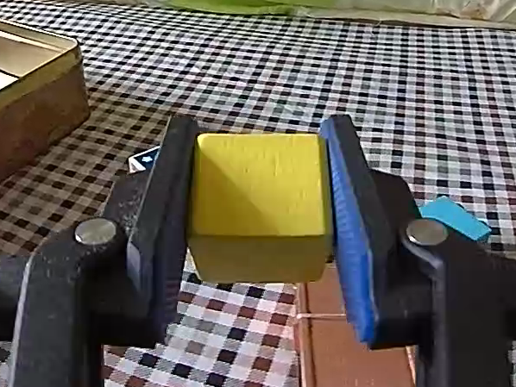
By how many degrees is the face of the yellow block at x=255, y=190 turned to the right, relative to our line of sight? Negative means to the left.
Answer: 1
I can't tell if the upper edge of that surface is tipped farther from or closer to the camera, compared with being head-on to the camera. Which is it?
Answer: Farther.
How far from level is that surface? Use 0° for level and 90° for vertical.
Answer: 27°.
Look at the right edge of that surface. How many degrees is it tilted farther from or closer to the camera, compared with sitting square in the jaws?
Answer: Farther by 1°.
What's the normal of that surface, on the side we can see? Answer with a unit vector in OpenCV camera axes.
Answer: x=0.02, y=-0.39, z=-0.92
